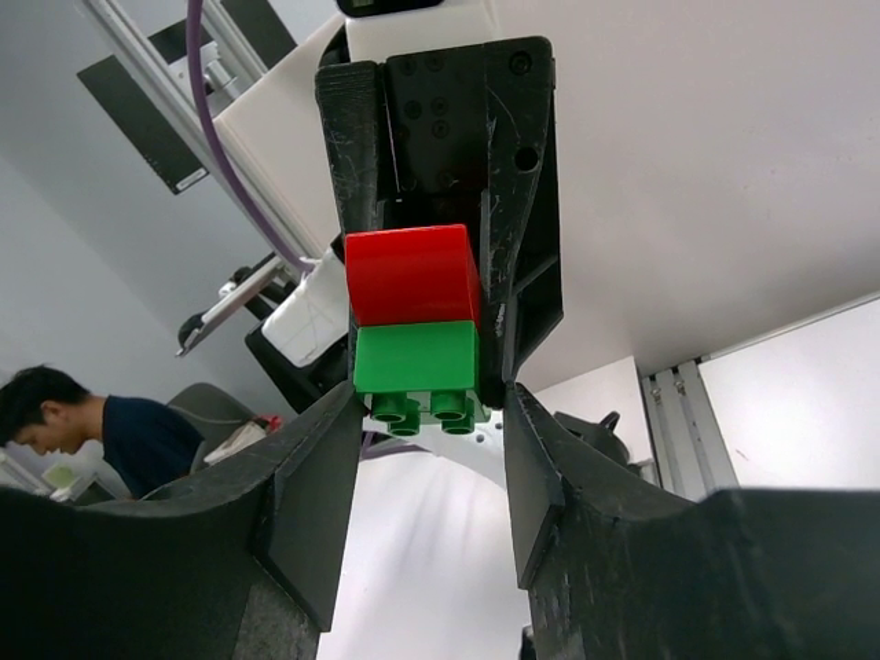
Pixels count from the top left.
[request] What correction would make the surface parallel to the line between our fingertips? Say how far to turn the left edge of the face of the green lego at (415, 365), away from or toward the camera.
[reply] turn it toward the camera by 8°
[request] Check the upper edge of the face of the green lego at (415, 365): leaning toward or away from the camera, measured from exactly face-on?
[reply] away from the camera
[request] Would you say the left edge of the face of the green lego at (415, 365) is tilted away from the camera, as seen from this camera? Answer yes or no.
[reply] yes
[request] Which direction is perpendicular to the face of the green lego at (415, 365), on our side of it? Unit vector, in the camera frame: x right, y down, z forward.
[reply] x=-0.16, y=-0.35, z=-0.92
